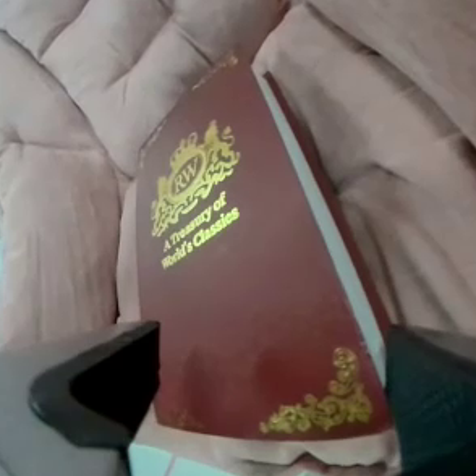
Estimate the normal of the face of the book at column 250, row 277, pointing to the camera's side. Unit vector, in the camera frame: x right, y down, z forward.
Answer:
x=-0.69, y=-0.15, z=-0.71
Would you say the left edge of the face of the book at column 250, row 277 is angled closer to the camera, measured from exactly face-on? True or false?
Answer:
false
